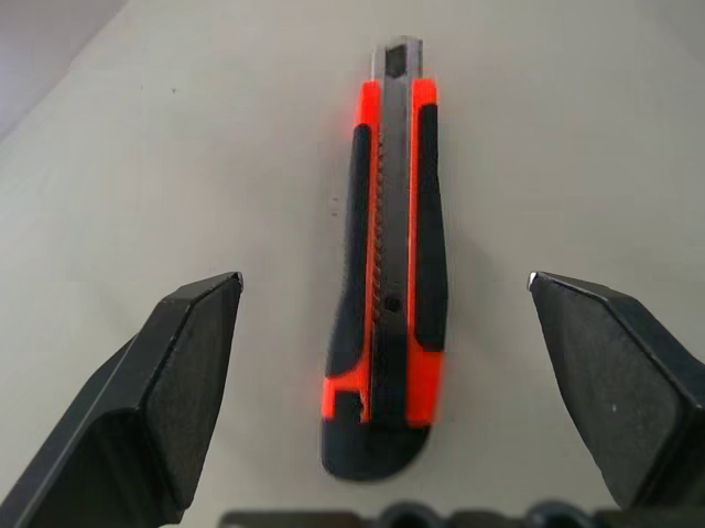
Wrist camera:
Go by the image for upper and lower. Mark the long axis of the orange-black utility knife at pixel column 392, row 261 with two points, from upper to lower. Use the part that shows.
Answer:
column 405, row 37 and column 377, row 482
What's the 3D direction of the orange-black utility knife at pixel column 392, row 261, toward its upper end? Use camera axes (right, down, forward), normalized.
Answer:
(0.08, -0.97, 0.23)
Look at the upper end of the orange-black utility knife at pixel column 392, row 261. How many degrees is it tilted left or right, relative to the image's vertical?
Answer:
4° right
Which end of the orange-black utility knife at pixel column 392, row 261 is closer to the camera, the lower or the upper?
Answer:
The lower end
